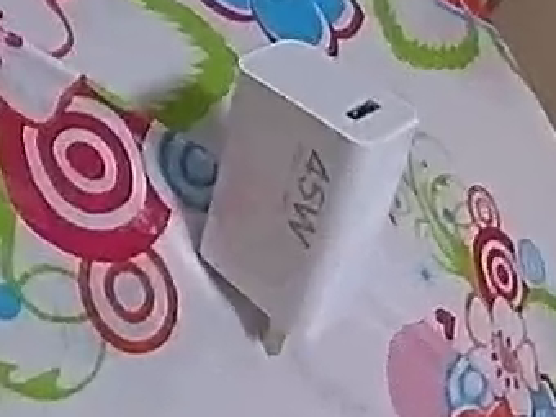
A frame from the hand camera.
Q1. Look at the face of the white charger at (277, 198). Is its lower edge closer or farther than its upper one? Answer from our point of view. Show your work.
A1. Normal (right, down, forward): (-0.65, 0.30, -0.70)
Result: Farther

